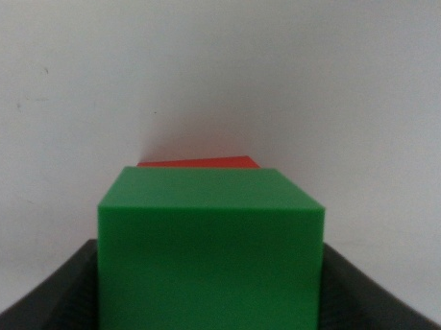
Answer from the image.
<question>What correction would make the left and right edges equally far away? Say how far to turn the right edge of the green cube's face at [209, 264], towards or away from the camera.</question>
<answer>turn it 3° towards the camera</answer>
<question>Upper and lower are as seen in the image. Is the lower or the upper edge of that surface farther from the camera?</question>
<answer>the lower edge</answer>
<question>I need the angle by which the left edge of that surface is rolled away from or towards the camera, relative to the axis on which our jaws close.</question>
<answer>1° away from the camera</answer>
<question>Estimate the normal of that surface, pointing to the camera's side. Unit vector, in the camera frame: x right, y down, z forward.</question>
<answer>[0.08, 0.13, -0.99]</answer>
